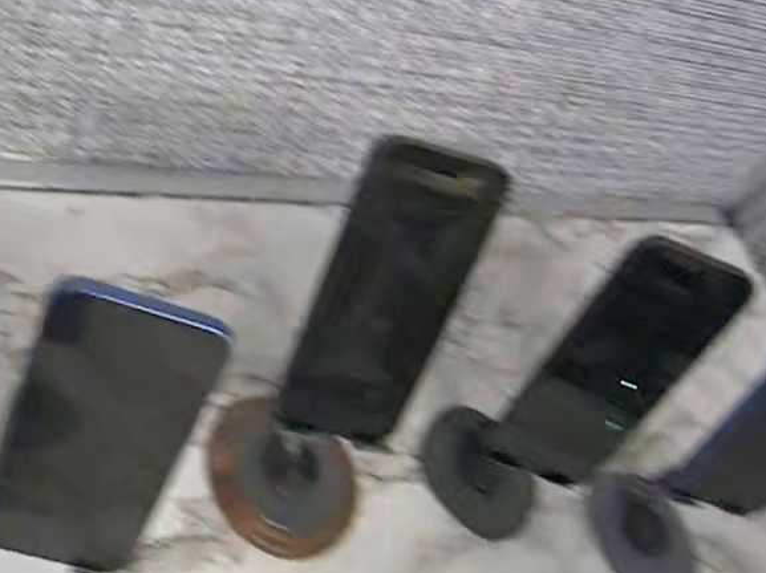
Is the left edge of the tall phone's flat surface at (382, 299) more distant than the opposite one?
No
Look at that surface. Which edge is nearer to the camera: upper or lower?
The upper edge
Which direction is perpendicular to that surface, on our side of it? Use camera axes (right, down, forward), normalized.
[0.32, 0.48, -0.82]
